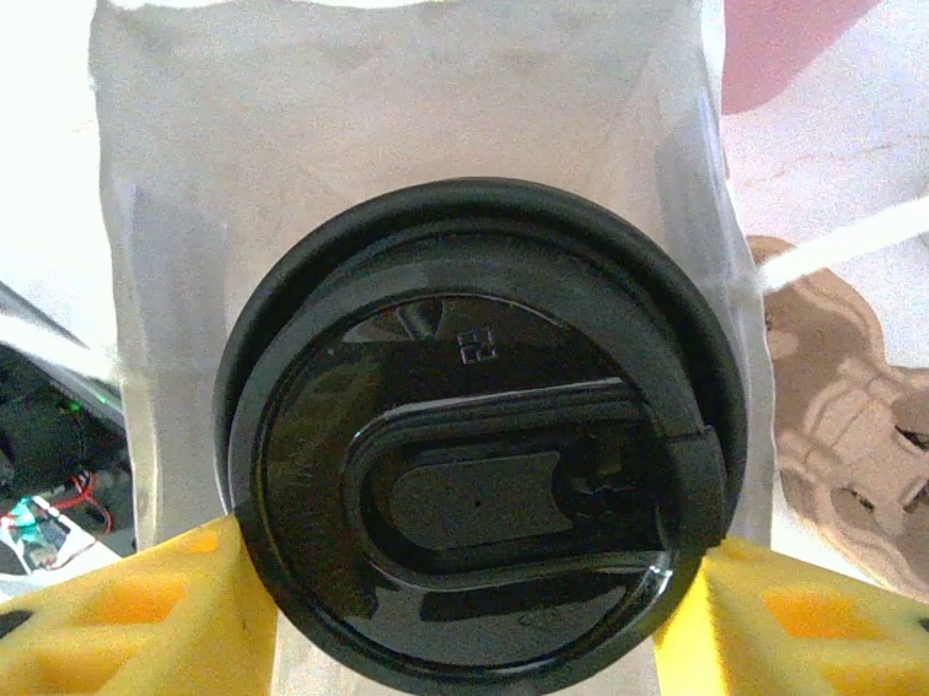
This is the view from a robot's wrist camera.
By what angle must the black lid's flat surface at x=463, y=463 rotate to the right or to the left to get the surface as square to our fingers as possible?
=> Turn it right by 6 degrees
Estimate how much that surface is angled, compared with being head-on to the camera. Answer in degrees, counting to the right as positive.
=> -7
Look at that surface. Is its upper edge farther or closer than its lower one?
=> Closer
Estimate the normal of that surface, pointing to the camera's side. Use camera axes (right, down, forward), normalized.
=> x=-0.11, y=0.19, z=-0.97
